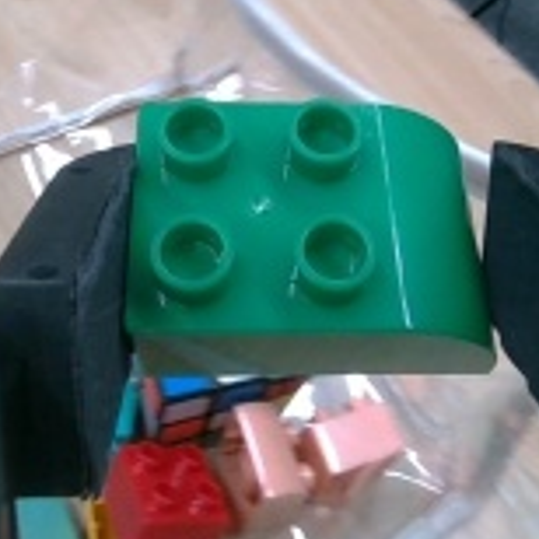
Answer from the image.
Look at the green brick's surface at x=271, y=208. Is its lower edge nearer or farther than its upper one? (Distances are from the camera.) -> nearer
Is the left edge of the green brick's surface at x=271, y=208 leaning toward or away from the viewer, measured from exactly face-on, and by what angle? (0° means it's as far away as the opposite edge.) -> toward by 3°
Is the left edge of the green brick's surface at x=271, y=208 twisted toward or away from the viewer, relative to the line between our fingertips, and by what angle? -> toward by 1°
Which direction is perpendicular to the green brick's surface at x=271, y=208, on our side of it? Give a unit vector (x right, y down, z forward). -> x=0.04, y=-0.39, z=-0.92
